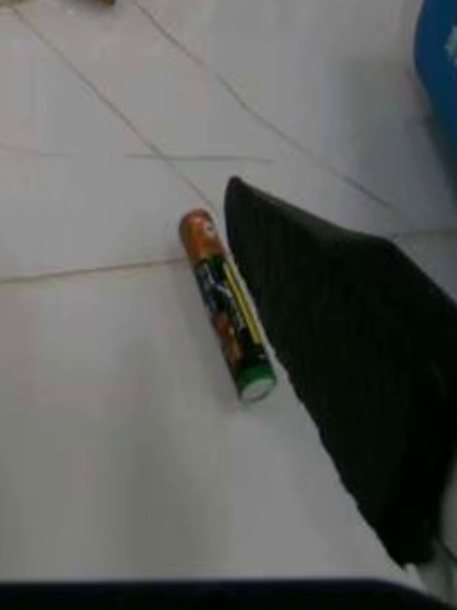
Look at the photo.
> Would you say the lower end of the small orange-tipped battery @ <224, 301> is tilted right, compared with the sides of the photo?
yep
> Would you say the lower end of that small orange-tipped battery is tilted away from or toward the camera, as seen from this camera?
toward
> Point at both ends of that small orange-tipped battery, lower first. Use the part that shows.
<260, 397> and <190, 211>
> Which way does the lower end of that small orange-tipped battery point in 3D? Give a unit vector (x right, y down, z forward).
(0.37, 0.81, -0.46)
